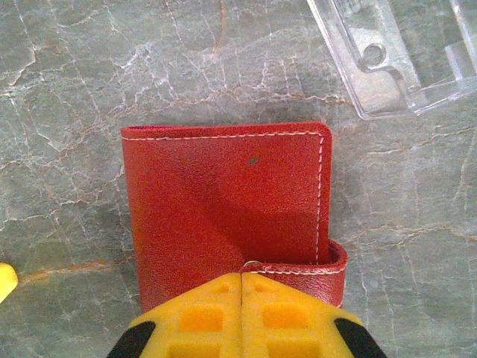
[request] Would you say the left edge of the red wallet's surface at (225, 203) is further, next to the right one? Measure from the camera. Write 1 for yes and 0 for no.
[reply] 1
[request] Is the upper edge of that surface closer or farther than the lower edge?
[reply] Closer.
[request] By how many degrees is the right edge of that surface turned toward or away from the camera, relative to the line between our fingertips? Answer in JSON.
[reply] {"direction": "toward", "degrees": 7}
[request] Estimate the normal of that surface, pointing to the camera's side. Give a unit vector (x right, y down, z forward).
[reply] (-0.14, 0.18, -0.97)
